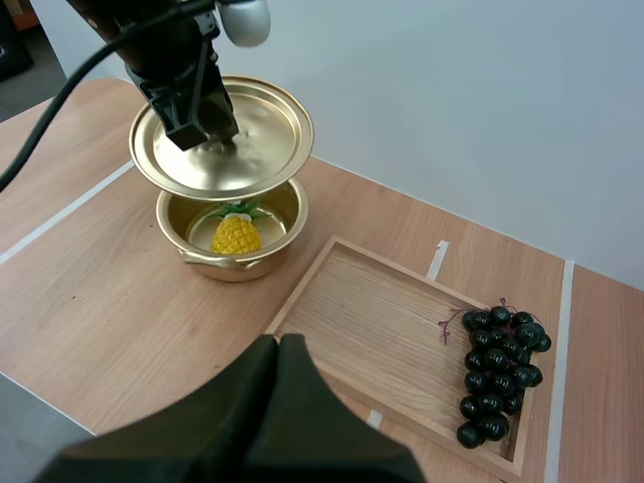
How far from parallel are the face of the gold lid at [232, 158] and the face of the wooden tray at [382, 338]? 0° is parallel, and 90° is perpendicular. 11 deg
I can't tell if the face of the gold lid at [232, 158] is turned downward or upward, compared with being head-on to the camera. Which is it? up
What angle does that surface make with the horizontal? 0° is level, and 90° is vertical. 11 deg
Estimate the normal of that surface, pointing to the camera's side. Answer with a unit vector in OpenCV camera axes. x=0.15, y=-0.48, z=-0.86
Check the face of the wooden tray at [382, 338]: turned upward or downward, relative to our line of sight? up
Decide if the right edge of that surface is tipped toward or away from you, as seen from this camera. away
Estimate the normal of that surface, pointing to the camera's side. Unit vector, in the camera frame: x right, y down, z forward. x=0.09, y=-0.63, z=-0.77
